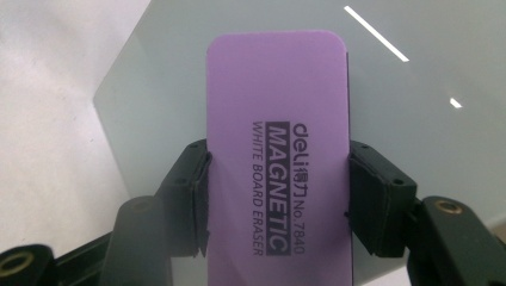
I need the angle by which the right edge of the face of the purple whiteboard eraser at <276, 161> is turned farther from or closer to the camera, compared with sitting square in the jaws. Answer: 7 deg closer to the camera.
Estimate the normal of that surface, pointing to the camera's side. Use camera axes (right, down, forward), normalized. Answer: x=-0.11, y=-0.03, z=-0.99
